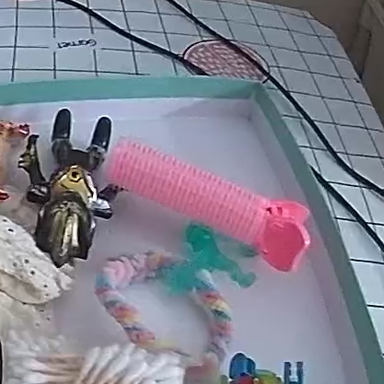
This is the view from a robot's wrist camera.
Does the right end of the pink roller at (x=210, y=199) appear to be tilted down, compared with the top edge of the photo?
Yes
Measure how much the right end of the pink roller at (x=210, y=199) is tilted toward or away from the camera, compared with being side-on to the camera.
Away from the camera by 4°
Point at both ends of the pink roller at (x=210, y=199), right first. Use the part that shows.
(x=308, y=247) and (x=108, y=156)
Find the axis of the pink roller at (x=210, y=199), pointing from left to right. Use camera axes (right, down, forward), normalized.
[0.93, 0.38, 0.03]
